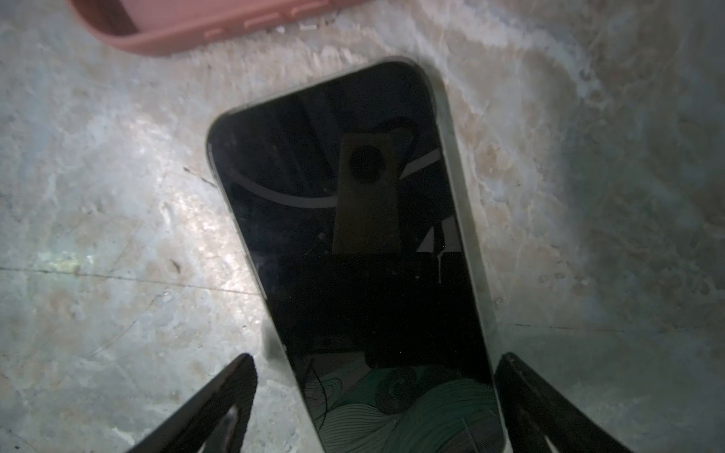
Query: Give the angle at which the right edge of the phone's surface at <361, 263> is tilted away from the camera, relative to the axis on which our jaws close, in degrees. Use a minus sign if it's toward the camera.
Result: 0
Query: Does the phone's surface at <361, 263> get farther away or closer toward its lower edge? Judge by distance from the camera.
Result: Farther away
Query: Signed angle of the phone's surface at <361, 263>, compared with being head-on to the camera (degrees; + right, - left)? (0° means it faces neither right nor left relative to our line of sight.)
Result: -2
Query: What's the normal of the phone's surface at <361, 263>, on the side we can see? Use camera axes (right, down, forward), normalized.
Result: [-0.03, 0.23, -0.97]
